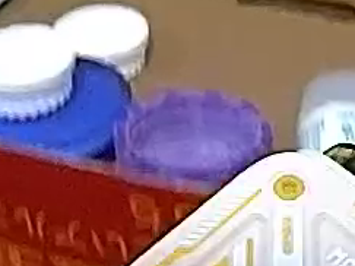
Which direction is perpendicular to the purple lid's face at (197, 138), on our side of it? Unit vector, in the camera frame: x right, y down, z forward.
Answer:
(-0.07, -0.77, -0.63)
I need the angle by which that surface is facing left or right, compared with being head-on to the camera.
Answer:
Left by 5 degrees.
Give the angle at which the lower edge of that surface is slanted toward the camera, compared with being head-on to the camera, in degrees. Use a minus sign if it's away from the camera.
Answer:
50
